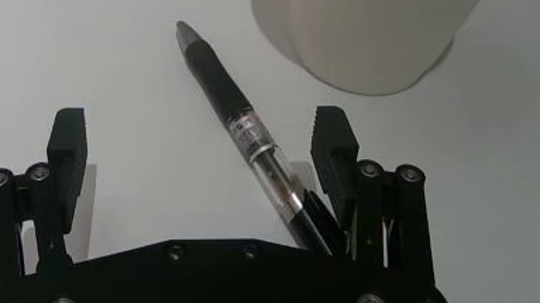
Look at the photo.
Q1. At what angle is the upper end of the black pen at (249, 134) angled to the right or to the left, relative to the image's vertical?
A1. Left by 33°.

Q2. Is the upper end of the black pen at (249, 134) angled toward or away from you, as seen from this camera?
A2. Away.

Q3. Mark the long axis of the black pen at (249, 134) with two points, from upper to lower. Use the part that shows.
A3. (177, 23) and (330, 258)

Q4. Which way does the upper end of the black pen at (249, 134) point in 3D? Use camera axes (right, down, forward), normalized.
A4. (-0.52, -0.78, 0.36)

